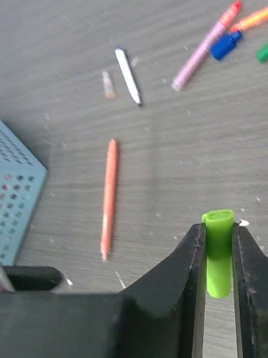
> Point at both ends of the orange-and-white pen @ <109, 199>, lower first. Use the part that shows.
<105, 259> and <113, 139>
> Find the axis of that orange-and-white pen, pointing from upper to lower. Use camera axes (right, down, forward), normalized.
[-0.07, 1.00, -0.03]
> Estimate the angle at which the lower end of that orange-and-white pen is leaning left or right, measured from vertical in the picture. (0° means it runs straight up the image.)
Left by 4 deg.
